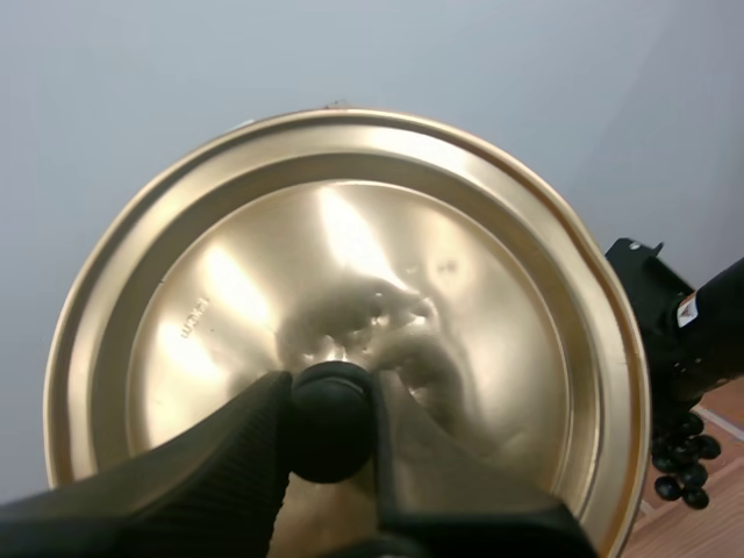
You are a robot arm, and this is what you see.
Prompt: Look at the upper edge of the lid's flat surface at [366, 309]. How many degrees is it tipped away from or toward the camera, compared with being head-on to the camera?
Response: 0 degrees

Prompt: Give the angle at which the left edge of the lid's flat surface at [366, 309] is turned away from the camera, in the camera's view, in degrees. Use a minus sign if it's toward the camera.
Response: 4

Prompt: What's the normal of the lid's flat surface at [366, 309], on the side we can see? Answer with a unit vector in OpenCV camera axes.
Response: [-0.06, -0.06, -1.00]

